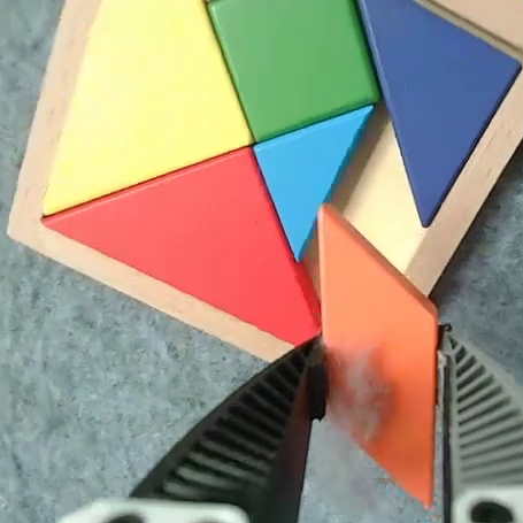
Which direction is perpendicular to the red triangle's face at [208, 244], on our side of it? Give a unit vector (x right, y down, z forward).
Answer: [-0.30, 0.32, -0.90]
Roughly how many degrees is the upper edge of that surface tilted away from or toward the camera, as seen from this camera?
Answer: toward by 18 degrees
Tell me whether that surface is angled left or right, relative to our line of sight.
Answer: left
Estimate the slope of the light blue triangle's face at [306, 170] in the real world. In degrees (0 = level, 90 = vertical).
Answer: 1 degree
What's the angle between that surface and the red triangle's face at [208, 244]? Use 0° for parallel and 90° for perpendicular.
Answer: 2 degrees
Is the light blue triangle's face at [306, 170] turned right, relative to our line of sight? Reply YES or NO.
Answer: NO
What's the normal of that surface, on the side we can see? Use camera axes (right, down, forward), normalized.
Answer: [-0.27, 0.30, -0.91]
